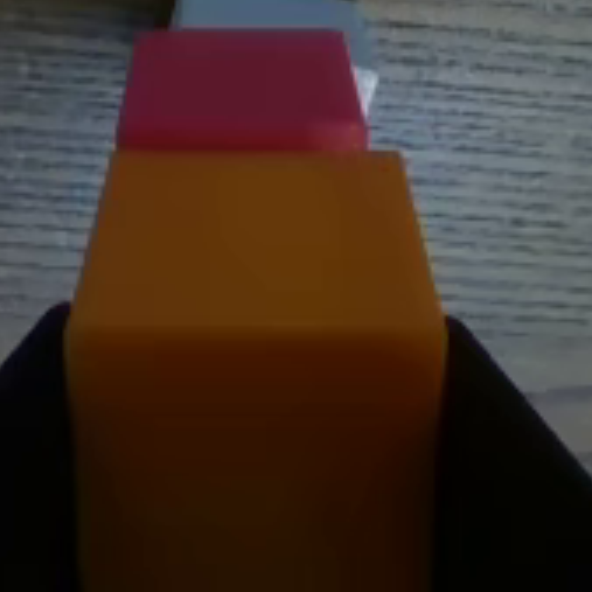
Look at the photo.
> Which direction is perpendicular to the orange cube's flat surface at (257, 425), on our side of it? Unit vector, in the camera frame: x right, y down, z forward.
[0.06, 0.48, -0.87]
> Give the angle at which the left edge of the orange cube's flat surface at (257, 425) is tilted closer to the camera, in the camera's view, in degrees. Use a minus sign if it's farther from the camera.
2
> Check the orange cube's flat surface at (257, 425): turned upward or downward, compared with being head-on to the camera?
downward
